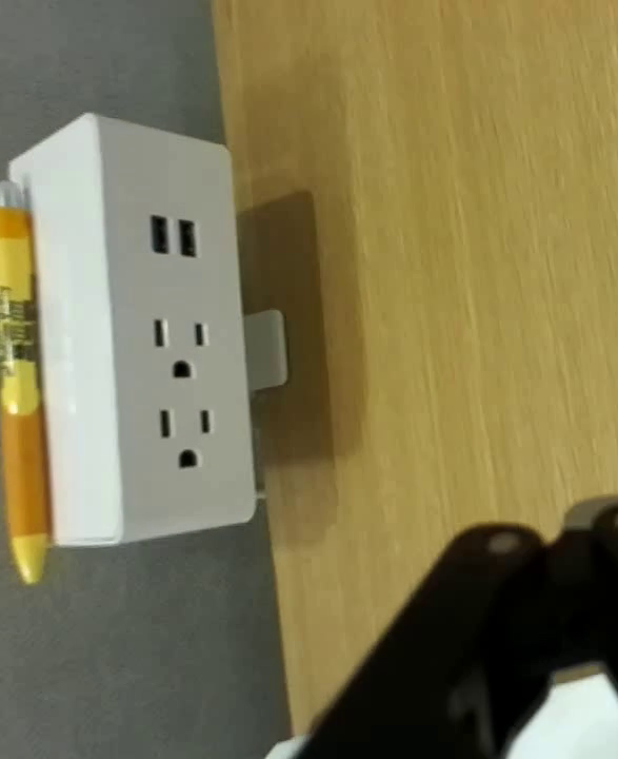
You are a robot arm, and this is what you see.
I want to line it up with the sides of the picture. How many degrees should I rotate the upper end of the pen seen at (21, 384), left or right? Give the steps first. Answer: Ends: upper (12, 182); lower (30, 584)
Result: turn it 3° right
